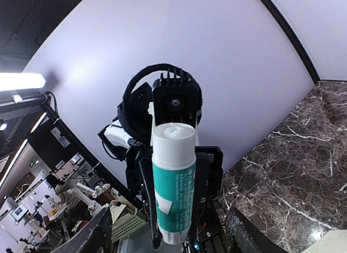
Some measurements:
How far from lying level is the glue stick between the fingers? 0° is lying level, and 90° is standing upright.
50°
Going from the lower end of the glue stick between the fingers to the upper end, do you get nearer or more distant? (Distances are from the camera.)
Nearer
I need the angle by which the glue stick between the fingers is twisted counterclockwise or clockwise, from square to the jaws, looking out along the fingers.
Counterclockwise by 1°
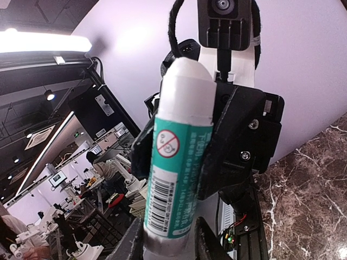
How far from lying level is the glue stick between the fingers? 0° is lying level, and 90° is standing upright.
46°
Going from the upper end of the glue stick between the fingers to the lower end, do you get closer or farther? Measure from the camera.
Farther
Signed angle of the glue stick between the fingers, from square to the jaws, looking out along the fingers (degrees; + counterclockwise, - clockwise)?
-8
